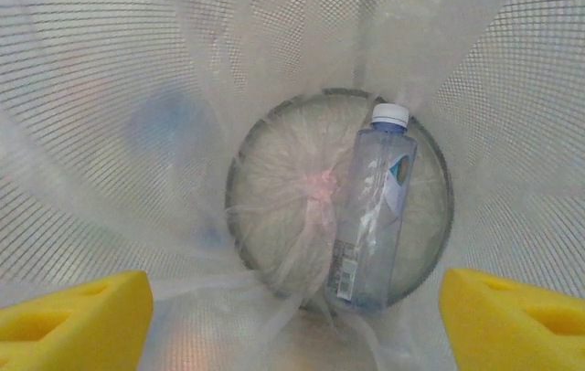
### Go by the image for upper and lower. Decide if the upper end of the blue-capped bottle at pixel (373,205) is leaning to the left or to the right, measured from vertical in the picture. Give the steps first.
Ends: upper (390,103); lower (354,311)
Result: right

